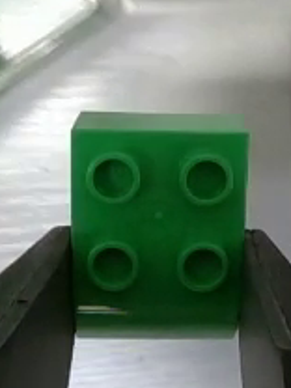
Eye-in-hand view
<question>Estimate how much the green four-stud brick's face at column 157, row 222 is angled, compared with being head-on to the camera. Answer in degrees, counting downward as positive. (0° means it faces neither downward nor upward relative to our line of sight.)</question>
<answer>18</answer>
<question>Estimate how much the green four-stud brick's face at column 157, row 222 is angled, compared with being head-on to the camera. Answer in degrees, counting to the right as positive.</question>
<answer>1</answer>
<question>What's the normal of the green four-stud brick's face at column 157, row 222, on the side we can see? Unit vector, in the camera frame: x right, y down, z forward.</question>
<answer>(-0.01, 0.27, -0.96)</answer>
